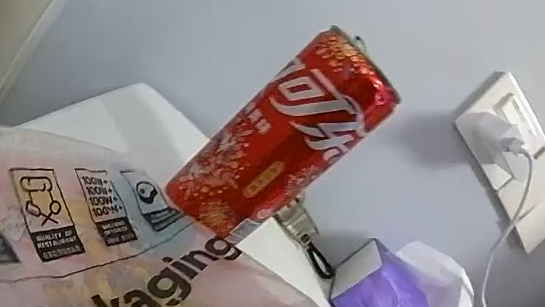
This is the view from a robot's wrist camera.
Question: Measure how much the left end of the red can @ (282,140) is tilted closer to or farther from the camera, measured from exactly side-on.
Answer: Farther from the camera by 10°

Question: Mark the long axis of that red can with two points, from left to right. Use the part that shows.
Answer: (192,224) and (369,58)

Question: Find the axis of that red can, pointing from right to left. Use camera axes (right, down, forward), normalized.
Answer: [-0.72, 0.66, 0.20]

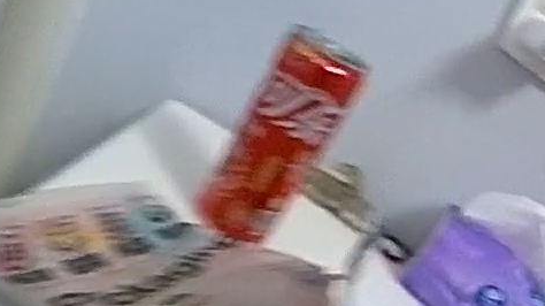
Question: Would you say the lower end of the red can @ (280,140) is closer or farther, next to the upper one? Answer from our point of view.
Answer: Farther

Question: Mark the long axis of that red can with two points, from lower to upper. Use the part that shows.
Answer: (221,233) and (336,45)

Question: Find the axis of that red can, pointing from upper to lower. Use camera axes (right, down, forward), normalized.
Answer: [-0.51, 0.79, 0.34]

